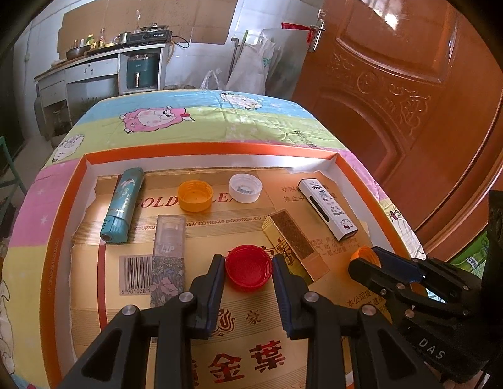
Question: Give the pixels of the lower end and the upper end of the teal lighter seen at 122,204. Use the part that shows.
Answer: 112,244 and 136,165

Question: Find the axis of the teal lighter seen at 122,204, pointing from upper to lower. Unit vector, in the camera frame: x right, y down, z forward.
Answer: [0.23, 0.67, -0.71]

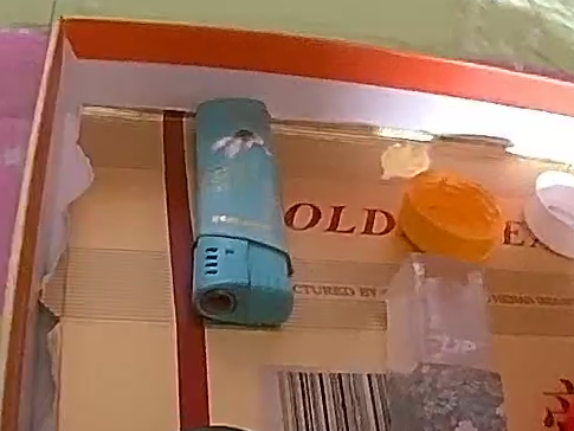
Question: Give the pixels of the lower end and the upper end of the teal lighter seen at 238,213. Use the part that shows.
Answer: 245,327 and 230,98

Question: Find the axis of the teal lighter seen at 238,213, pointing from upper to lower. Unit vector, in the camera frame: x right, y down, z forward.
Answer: [0.09, 0.65, -0.75]

